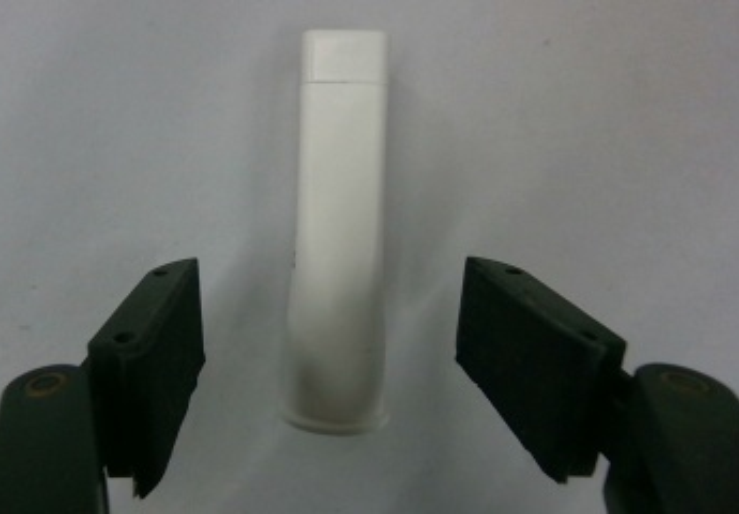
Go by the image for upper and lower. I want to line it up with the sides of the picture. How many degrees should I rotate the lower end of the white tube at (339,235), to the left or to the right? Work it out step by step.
Ends: lower (330,432); upper (347,30)
Result: turn it right by 2°
